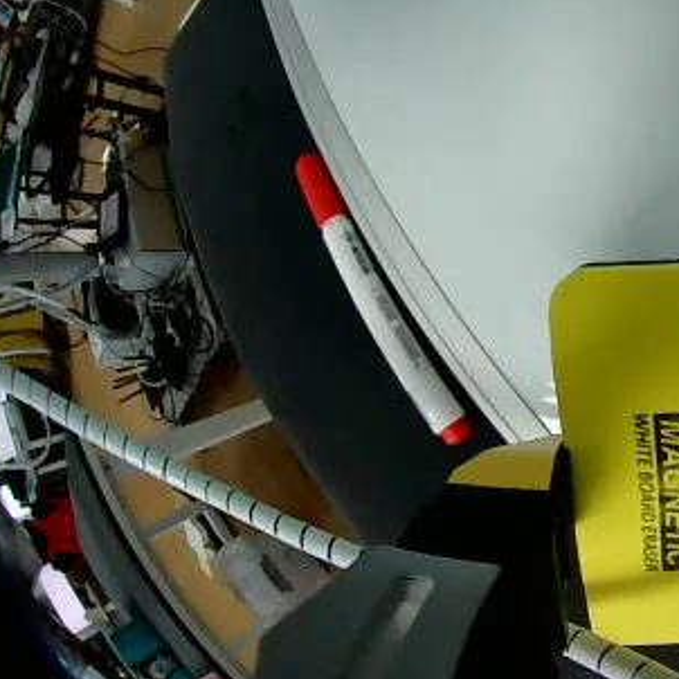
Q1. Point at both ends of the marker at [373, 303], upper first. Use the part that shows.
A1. [305, 154] and [462, 441]

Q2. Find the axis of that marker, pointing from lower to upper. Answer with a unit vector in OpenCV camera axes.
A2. [-0.48, -0.84, 0.24]

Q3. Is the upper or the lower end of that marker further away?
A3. upper

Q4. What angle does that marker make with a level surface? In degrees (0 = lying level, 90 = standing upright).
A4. 1 degree

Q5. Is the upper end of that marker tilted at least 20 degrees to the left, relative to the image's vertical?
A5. yep

